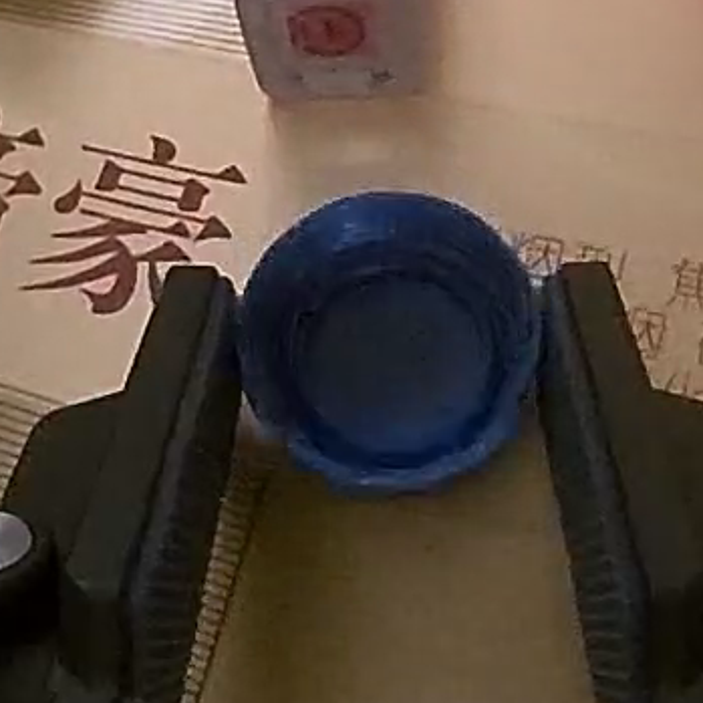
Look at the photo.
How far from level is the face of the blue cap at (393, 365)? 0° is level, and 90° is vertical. 25 degrees
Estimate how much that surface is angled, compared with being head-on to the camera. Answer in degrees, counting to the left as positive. 9
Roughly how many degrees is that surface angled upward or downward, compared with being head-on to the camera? Down by 4 degrees
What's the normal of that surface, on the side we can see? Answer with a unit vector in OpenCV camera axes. (-0.20, 0.06, -0.98)
